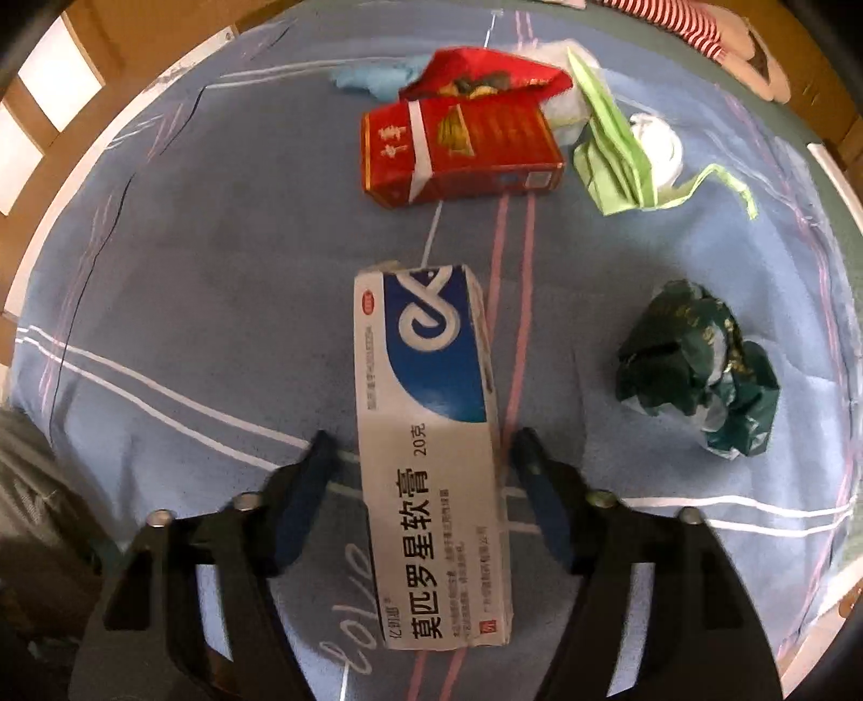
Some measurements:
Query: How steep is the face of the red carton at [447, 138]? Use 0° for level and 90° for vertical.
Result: 10 degrees
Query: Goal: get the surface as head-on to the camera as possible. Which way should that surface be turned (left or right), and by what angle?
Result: turn it 3 degrees right
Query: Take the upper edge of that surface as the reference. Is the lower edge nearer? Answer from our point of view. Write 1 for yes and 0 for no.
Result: 1
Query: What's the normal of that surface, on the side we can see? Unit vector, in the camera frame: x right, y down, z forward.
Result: x=-0.08, y=-0.12, z=-0.99
